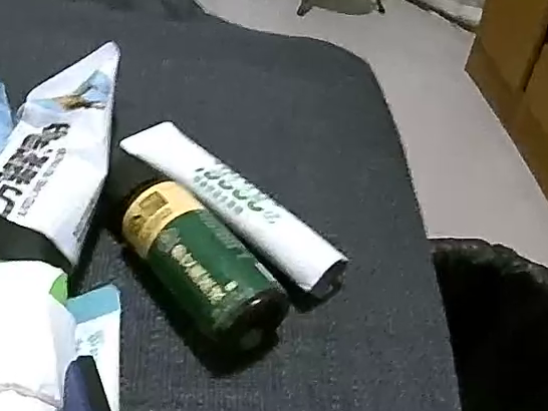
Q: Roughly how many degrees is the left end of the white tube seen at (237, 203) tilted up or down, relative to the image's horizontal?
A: Up by 40 deg
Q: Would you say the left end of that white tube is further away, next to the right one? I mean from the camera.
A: Yes
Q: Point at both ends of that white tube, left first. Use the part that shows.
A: (134, 122) and (336, 288)
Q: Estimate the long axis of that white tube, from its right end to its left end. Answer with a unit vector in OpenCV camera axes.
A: (-0.66, -0.50, 0.56)
